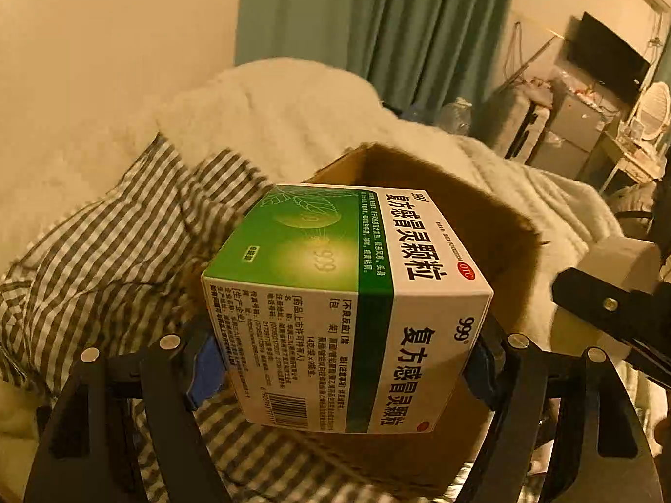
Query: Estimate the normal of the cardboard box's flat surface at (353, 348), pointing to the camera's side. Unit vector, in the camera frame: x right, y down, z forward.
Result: x=-0.06, y=0.46, z=-0.89
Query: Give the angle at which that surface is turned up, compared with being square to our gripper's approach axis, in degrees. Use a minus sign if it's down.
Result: -3
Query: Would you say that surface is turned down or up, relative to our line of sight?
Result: Down
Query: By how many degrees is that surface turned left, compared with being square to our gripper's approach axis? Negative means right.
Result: 3
